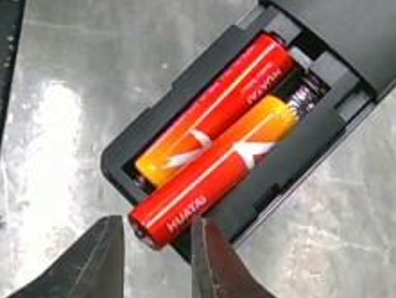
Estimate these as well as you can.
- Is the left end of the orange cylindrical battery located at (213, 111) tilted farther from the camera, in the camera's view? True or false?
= False
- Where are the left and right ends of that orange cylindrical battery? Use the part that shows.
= (143, 176) and (283, 45)
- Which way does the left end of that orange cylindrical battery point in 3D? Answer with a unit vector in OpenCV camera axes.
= (-0.73, 0.68, -0.09)
